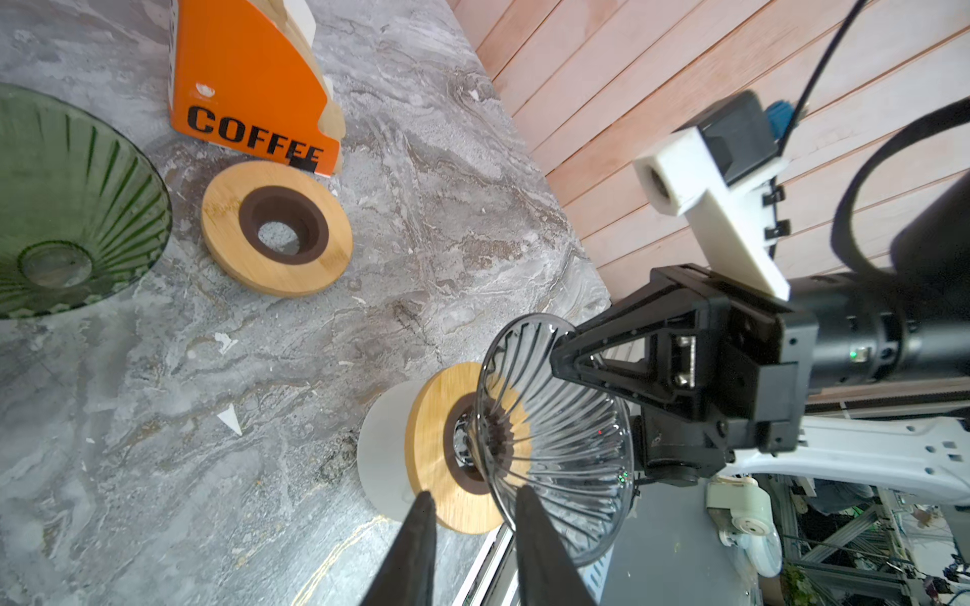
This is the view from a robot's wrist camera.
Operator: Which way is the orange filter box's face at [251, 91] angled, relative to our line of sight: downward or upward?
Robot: Down
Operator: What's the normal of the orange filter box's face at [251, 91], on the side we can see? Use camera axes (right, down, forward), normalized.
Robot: (0.21, 0.93, -0.31)
